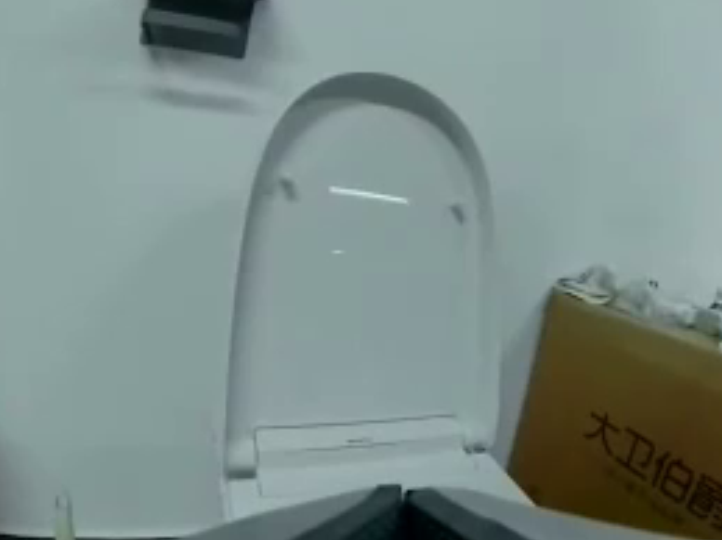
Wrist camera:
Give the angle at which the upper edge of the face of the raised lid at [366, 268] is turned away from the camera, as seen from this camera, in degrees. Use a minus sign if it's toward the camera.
1
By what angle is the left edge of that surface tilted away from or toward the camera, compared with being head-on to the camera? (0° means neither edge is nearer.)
20 deg toward the camera
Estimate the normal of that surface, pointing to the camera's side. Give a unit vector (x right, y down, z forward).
(0.32, -0.02, -0.95)
